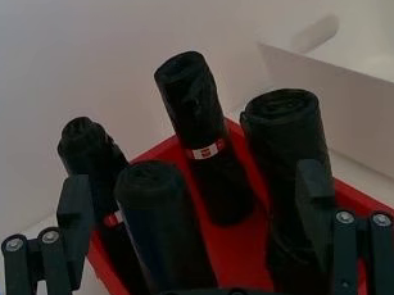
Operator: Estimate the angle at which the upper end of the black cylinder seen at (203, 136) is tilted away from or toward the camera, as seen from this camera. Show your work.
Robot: Ends: upper (175, 55); lower (233, 223)
Axis, lower to upper (right, down, forward): (-0.28, -0.76, -0.58)
Result: 36° toward
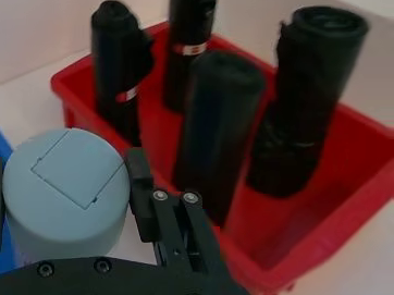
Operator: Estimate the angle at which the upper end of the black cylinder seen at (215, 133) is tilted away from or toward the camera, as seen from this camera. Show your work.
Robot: Ends: upper (231, 52); lower (198, 218)
Axis, lower to upper (right, down, forward): (0.15, -0.71, -0.69)
Result: 43° toward
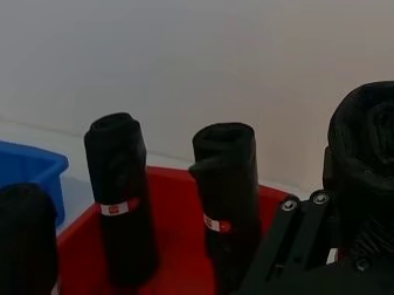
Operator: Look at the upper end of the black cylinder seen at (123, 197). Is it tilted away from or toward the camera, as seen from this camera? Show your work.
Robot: Ends: upper (109, 114); lower (138, 286)
Axis, lower to upper (right, down, forward): (-0.12, -0.82, -0.56)
Result: toward
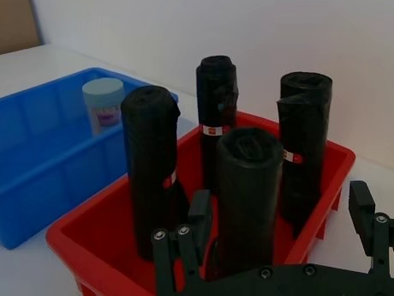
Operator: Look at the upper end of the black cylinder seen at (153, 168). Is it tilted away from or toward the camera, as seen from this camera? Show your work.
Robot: Ends: upper (145, 86); lower (163, 256)
Axis, lower to upper (right, down, forward): (-0.04, -0.80, -0.60)
Result: toward
